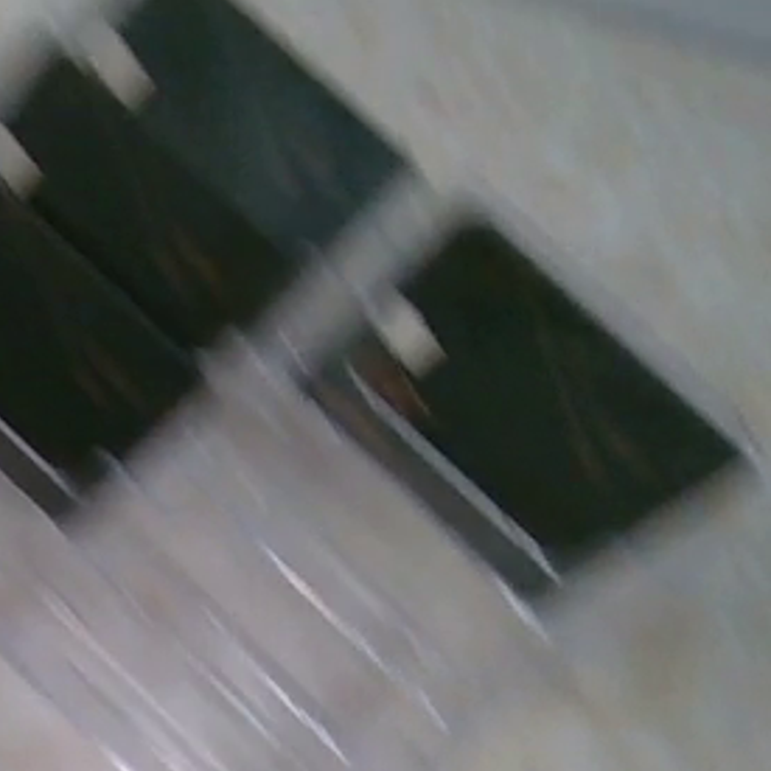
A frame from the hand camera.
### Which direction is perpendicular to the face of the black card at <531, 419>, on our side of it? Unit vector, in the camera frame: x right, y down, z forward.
[-0.01, 0.19, -0.98]

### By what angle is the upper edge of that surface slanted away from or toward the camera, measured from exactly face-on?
13° toward

